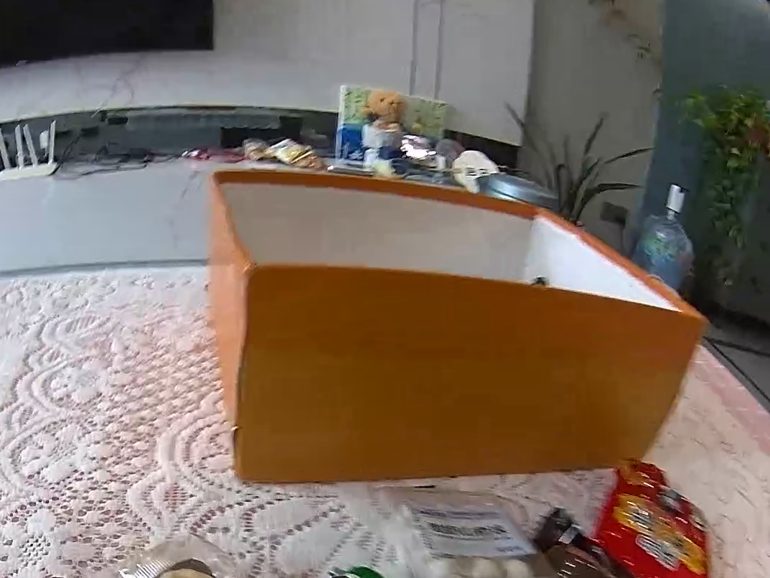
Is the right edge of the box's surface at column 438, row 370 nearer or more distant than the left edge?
More distant.
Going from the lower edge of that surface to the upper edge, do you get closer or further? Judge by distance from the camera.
Closer.
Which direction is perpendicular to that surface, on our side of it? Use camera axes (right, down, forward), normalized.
[0.32, 0.40, -0.86]
